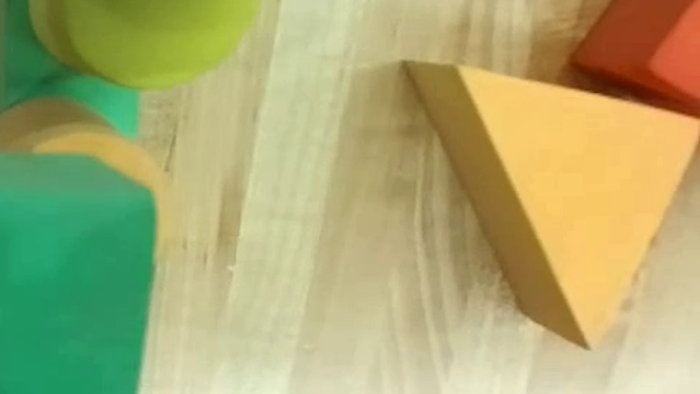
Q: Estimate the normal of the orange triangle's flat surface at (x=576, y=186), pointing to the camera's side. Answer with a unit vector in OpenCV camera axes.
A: [0.33, 0.20, -0.92]
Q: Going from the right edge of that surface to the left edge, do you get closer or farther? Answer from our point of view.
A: Closer
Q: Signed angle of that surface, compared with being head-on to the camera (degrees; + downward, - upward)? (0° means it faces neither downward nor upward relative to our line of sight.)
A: 13
